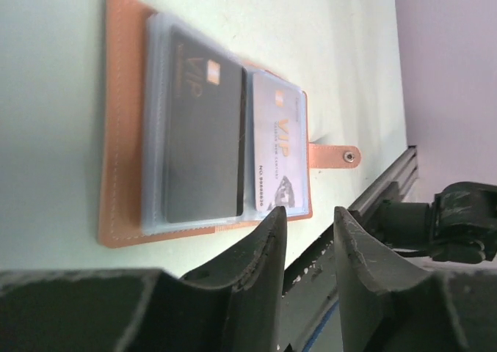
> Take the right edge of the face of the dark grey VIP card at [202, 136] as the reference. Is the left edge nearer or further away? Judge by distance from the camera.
nearer
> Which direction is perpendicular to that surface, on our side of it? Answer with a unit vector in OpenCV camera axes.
(0.77, -0.02, -0.64)
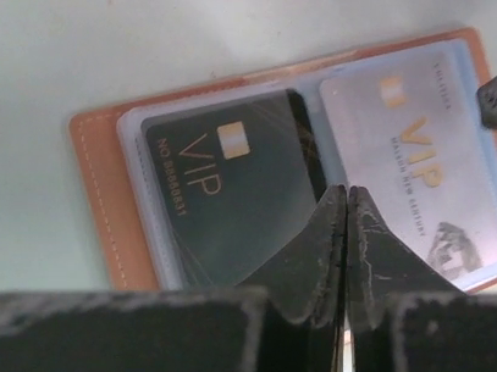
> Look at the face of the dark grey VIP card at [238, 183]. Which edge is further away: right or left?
right
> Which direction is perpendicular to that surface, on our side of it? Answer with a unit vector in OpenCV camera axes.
(0.17, -0.02, -0.98)
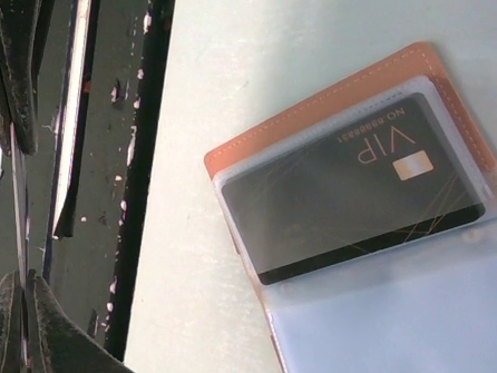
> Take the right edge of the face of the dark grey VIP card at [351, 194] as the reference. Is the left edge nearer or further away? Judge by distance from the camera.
further away
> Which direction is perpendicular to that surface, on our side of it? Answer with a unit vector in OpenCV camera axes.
(-0.35, -0.03, -0.94)
